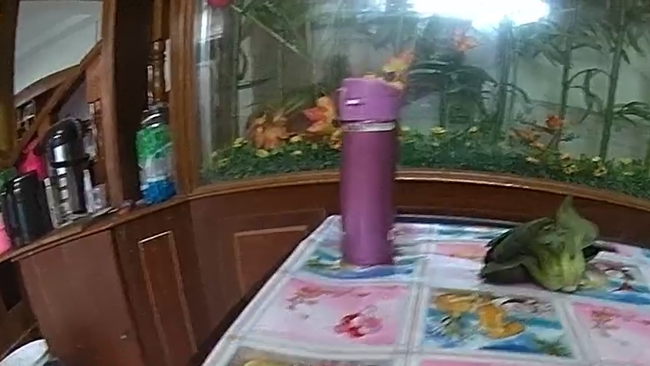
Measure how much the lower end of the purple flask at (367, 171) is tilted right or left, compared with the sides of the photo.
3° left
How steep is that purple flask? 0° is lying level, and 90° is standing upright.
87°
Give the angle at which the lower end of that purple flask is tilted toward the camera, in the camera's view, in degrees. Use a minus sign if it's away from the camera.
-10
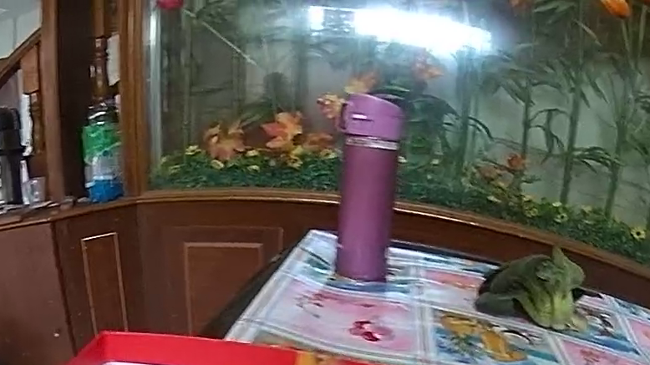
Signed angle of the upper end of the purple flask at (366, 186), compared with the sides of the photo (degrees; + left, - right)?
-3
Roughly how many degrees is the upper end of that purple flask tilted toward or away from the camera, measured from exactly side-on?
7° toward the camera
